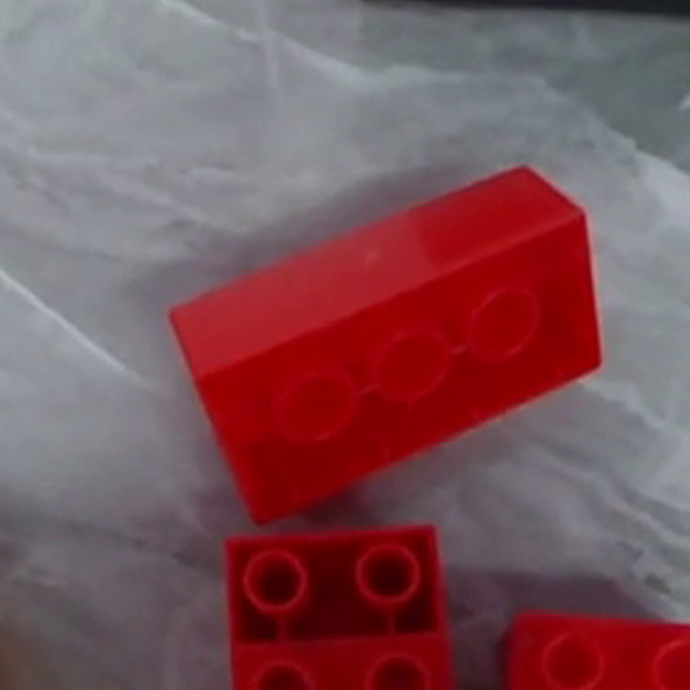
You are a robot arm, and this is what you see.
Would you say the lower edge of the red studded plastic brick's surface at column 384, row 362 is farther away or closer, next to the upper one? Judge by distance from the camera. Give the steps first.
Normal (right, down, forward): (0.36, 0.49, -0.79)
Result: farther away
